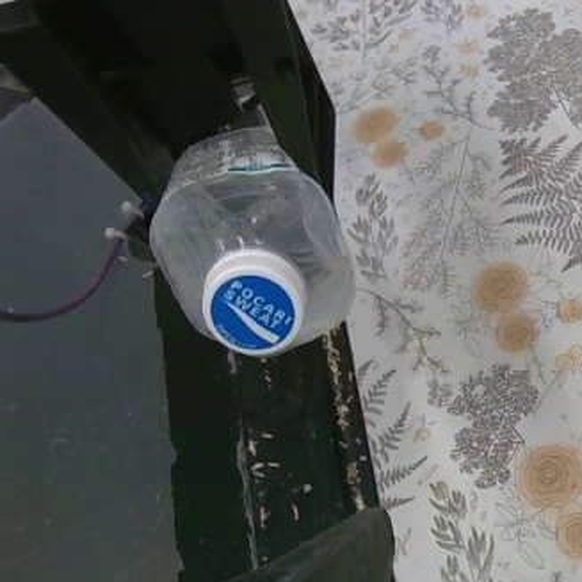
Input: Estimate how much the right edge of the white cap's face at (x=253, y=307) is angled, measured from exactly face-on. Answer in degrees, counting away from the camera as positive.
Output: -3
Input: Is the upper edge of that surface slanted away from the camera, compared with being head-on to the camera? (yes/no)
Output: No.
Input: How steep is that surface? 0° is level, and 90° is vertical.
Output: 59°.
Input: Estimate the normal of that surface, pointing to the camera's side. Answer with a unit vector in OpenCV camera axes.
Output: (-0.01, 0.26, -0.96)
